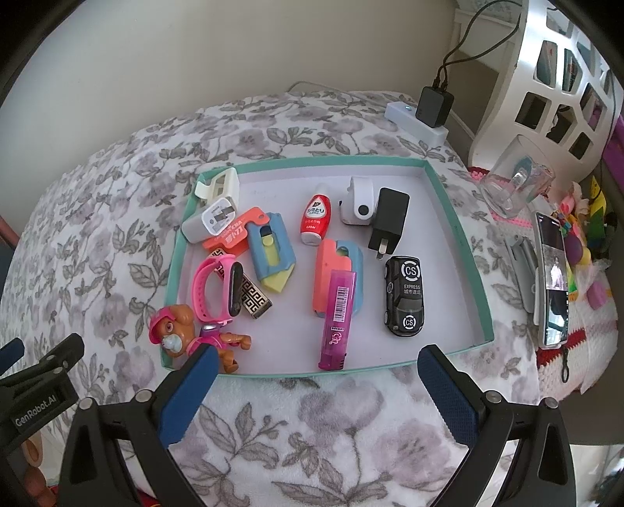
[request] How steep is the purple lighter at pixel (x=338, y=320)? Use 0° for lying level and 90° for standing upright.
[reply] 28°.
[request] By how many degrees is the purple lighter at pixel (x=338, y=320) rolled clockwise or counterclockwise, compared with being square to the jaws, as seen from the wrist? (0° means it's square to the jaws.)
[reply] Clockwise by 7°.
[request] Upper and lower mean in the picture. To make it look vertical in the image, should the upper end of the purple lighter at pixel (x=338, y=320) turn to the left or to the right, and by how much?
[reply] Turn it to the left by 8°.
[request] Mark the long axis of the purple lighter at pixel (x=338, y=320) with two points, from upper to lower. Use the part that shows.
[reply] (x=345, y=270) and (x=330, y=370)
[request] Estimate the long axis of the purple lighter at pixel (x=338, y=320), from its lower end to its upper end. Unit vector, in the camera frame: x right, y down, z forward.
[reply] (0.12, -0.99, 0.02)
